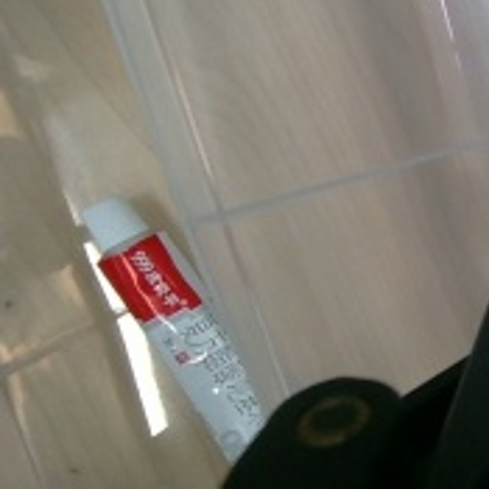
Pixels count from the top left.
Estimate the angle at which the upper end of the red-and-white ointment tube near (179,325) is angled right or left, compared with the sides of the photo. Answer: 33° left
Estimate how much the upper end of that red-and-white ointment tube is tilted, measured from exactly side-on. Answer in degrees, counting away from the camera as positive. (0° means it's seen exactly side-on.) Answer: -7
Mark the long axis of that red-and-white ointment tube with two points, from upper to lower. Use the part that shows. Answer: (100,202) and (255,444)
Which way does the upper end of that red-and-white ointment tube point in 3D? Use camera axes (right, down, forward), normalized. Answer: (-0.48, -0.87, -0.06)
